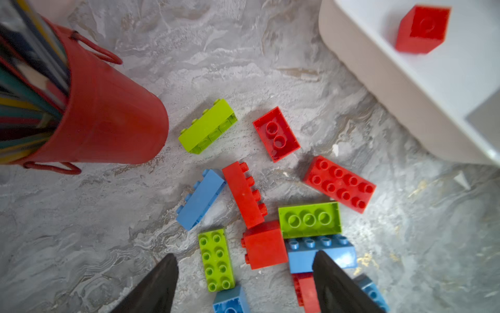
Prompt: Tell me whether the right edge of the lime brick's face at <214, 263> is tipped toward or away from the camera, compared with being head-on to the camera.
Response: Toward the camera

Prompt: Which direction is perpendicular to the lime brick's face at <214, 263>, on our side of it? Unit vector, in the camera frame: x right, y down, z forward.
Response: x=-0.10, y=-0.05, z=-0.99

